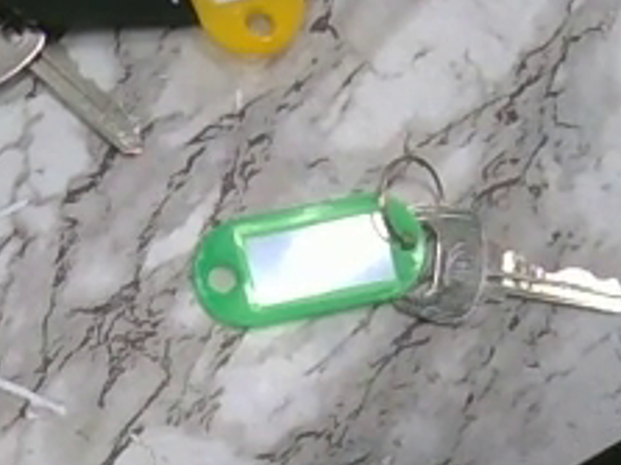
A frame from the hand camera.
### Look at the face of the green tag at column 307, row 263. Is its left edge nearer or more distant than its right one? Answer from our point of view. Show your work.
Normal (right, down, forward): [0.14, -0.31, -0.94]
Result: nearer

